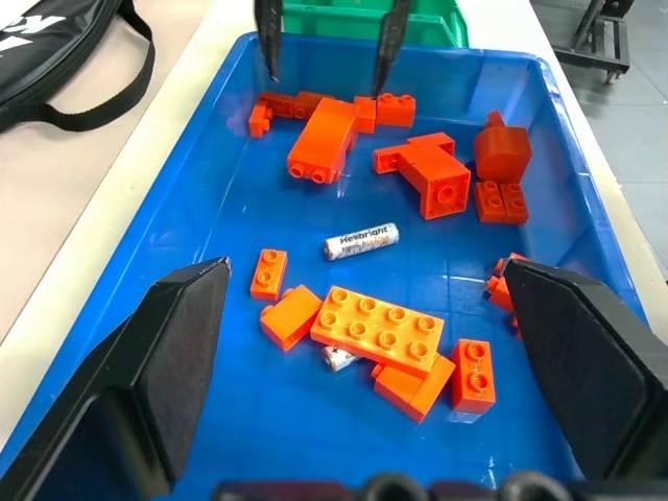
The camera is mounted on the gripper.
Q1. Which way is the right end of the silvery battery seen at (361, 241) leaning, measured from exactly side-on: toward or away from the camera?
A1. Away from the camera

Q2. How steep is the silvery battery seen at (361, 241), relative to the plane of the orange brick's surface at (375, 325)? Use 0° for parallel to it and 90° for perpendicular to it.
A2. 4°

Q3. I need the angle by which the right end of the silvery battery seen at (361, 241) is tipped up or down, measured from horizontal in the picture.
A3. Up by 15°

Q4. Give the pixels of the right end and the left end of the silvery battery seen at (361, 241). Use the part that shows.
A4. (397, 232) and (324, 251)

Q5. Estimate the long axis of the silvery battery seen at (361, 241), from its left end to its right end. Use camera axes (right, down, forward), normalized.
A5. x=0.93, y=-0.24, z=0.29

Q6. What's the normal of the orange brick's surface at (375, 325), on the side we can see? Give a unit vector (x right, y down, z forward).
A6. x=0.00, y=-0.64, z=-0.77

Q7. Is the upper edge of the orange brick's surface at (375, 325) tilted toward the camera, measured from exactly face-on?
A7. No

